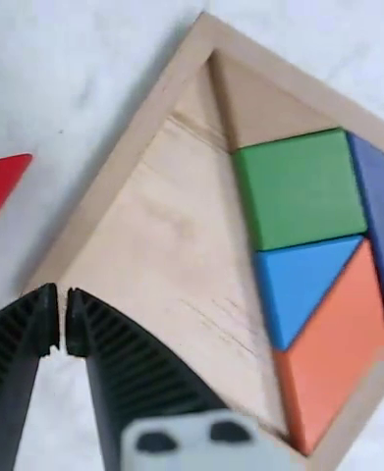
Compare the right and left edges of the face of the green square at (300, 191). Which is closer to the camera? The left edge.
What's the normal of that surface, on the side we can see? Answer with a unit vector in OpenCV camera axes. x=0.20, y=-0.04, z=-0.98
